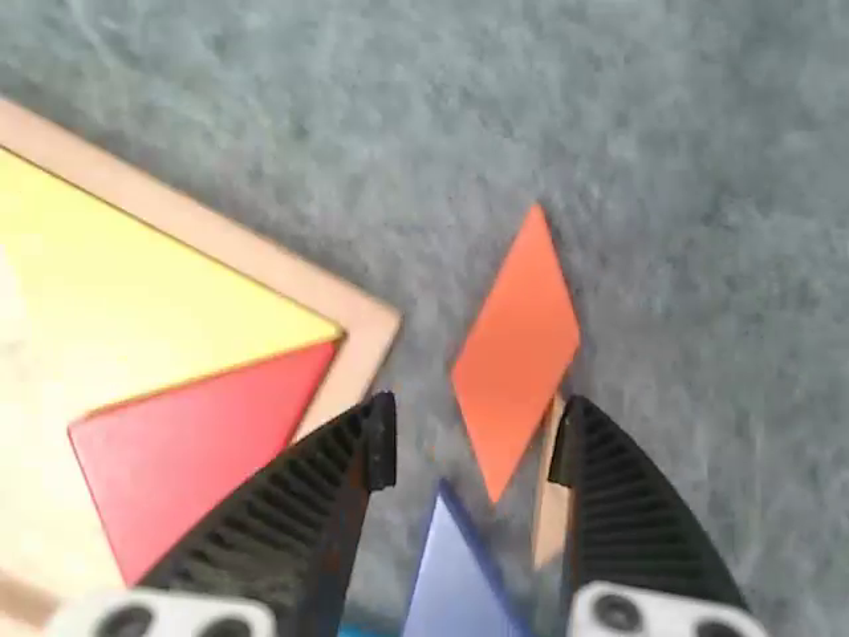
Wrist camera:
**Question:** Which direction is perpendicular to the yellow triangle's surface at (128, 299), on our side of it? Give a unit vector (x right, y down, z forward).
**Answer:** [-0.01, 0.14, -0.99]

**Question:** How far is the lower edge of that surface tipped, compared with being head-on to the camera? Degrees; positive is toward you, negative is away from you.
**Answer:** -7

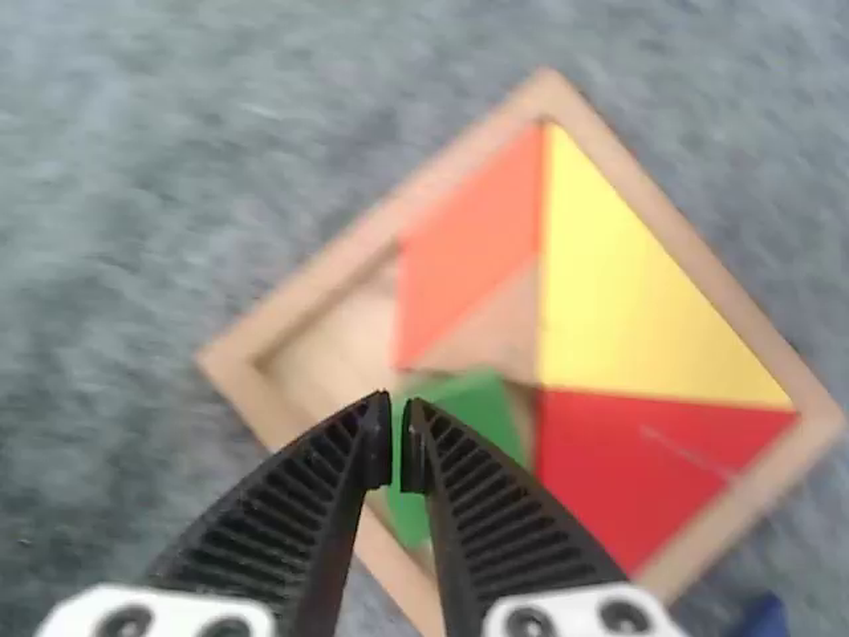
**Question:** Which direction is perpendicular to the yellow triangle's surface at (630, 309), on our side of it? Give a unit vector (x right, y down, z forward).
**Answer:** [0.04, -0.07, -1.00]

